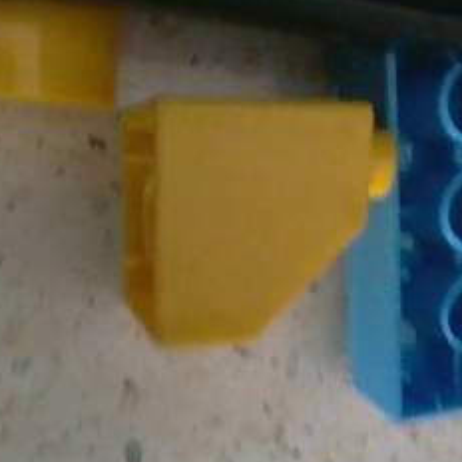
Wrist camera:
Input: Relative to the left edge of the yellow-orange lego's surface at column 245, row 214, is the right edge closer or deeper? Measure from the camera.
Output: deeper
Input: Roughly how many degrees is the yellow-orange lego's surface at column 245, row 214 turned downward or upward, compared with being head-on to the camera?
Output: 6 degrees downward
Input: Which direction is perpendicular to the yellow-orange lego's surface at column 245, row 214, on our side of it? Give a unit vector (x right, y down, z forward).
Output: [0.27, 0.11, -0.96]
